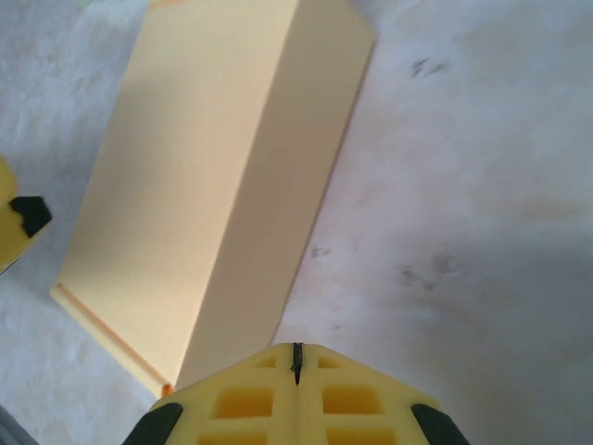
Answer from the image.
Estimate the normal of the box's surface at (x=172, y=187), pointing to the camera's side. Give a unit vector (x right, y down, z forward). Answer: x=-0.57, y=-0.19, z=-0.80
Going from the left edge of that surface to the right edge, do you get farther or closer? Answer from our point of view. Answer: closer
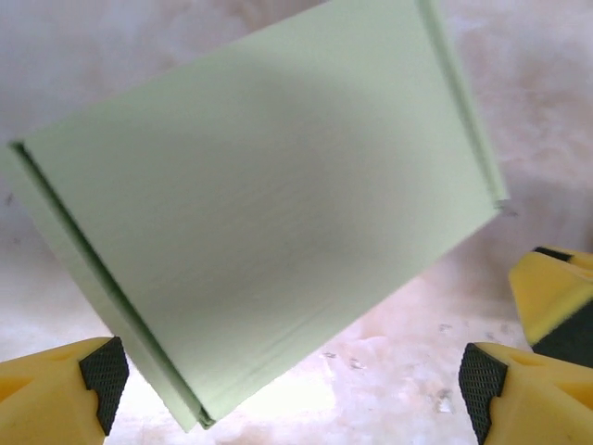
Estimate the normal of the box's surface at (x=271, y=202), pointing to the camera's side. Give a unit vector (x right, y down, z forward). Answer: x=0.36, y=0.03, z=-0.93
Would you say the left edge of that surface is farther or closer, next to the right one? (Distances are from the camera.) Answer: closer
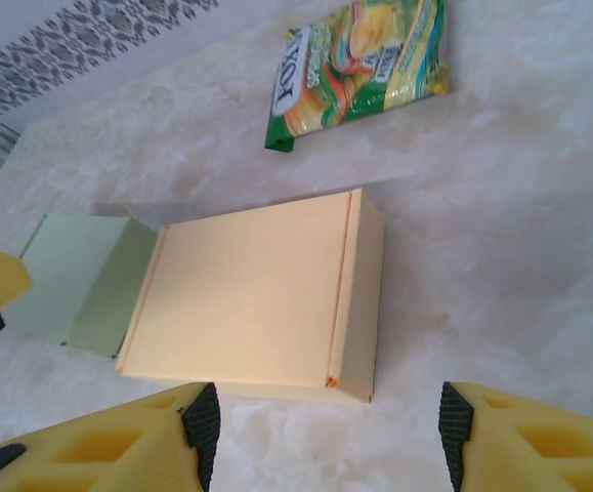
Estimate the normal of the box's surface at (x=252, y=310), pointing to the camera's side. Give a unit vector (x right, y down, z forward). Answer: x=-0.52, y=-0.45, z=-0.73
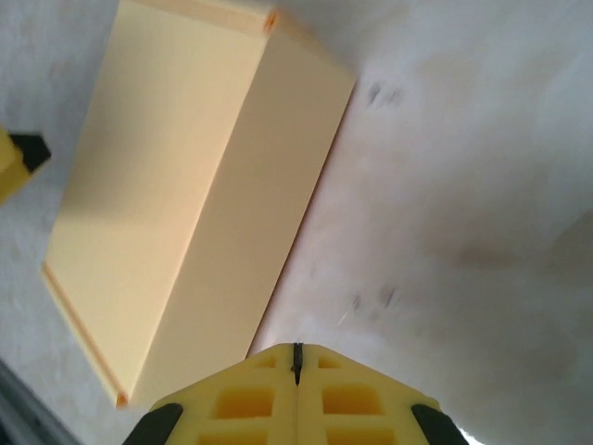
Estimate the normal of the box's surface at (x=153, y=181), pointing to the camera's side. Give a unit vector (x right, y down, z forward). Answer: x=-0.60, y=-0.08, z=-0.80
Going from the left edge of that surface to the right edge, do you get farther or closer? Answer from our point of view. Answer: closer
